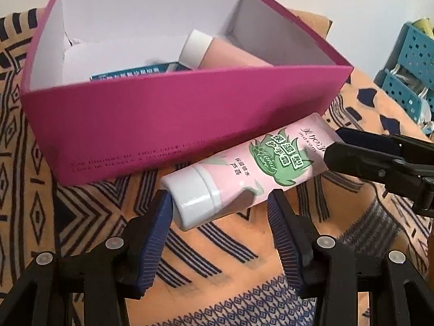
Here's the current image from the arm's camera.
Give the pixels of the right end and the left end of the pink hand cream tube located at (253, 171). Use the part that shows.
(335, 130) and (169, 208)

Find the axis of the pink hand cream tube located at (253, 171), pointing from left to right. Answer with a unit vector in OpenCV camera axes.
(0.83, -0.32, 0.46)

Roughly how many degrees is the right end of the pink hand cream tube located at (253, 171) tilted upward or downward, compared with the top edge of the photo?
Upward by 25°

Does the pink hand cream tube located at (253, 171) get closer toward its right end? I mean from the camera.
No

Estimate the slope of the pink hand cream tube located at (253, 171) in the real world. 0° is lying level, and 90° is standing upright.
1°

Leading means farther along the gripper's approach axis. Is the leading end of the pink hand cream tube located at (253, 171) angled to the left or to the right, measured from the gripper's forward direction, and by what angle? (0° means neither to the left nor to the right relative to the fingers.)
To the right by 56°

